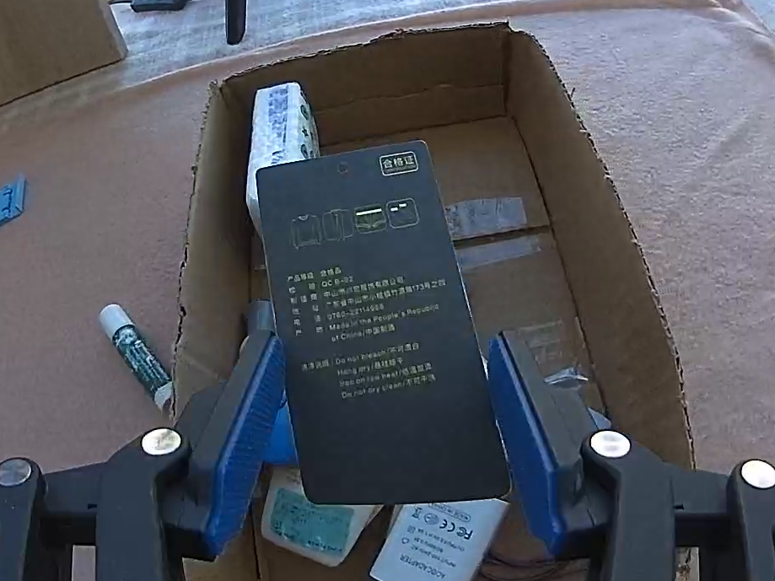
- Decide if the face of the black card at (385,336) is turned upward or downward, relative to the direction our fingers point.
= Up.
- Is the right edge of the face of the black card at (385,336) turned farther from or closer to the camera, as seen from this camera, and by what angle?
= Closer by 2 degrees.
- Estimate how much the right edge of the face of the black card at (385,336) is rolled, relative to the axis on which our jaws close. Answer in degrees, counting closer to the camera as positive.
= 2
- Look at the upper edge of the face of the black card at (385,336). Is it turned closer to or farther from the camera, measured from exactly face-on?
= Farther.
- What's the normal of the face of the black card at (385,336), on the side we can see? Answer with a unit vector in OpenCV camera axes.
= [-0.03, -0.27, -0.96]
